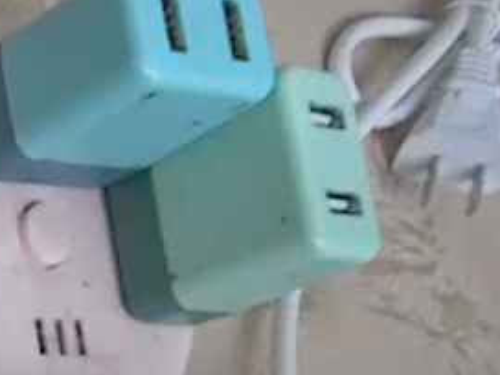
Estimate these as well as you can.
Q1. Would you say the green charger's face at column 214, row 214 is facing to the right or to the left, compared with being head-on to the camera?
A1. left

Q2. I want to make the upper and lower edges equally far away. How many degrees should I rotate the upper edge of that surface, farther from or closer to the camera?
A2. turn it 2 degrees closer to the camera

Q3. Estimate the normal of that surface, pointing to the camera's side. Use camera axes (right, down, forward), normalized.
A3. x=-0.50, y=-0.04, z=-0.87

